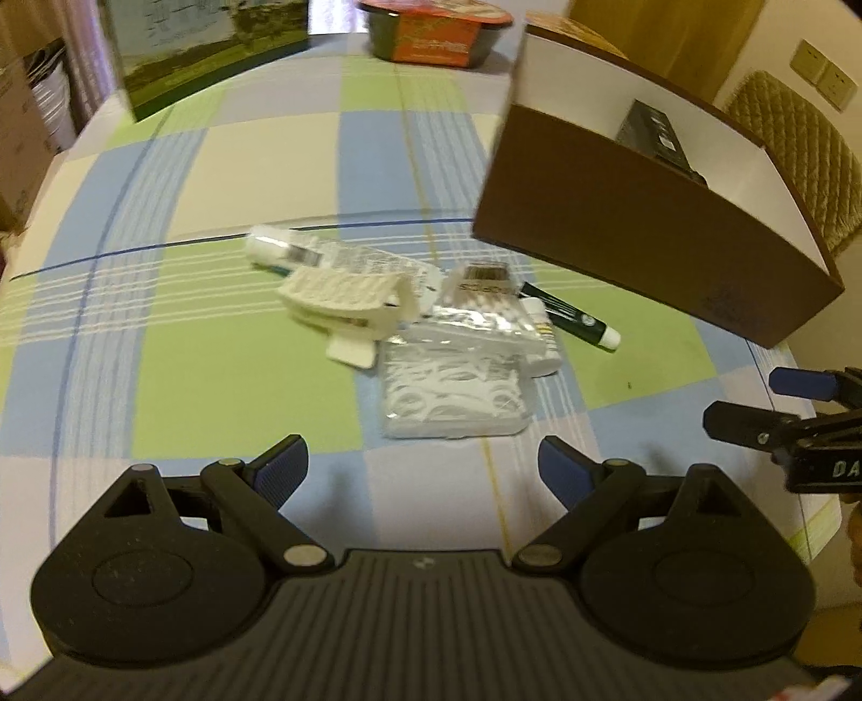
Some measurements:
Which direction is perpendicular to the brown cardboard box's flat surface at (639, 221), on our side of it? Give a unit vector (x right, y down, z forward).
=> (-0.24, 0.85, -0.47)
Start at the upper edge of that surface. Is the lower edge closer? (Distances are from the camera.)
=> no
